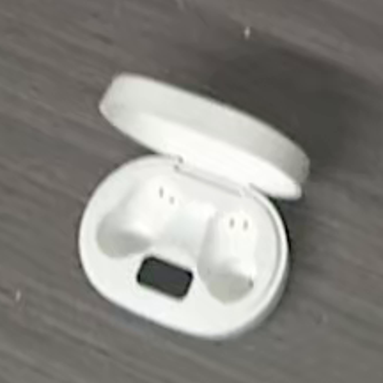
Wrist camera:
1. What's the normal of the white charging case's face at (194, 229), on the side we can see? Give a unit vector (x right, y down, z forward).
(-0.22, -0.36, -0.91)
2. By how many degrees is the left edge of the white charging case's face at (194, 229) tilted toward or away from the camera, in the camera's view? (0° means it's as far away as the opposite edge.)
13 degrees away
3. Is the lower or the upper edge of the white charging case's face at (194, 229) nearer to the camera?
lower
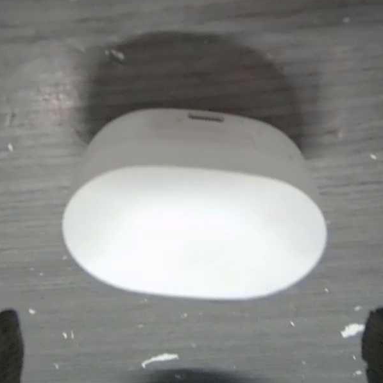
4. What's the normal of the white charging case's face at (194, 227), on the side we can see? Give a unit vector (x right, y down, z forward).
(-0.02, 0.71, -0.70)
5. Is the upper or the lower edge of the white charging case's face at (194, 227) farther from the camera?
lower
